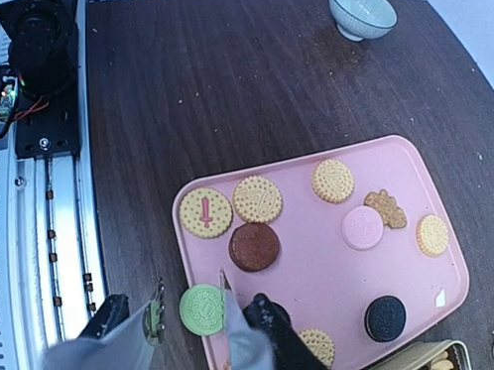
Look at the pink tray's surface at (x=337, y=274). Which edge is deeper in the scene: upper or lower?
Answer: Upper.
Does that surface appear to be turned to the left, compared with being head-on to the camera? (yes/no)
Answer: No.
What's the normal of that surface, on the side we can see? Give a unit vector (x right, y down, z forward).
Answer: x=0.23, y=-0.38, z=-0.90
